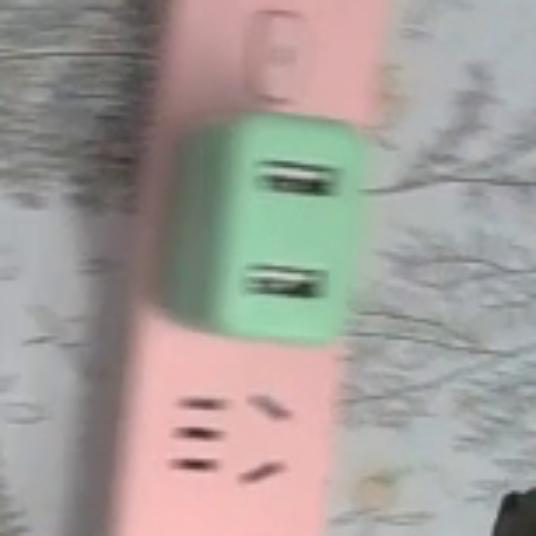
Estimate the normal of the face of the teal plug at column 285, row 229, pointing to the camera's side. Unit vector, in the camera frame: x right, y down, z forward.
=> [0.35, 0.05, -0.94]
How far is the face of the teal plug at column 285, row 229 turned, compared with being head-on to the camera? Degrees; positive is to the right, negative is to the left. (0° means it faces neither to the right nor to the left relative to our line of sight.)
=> 21
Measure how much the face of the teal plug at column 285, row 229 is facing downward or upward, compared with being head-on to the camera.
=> Downward by 1 deg
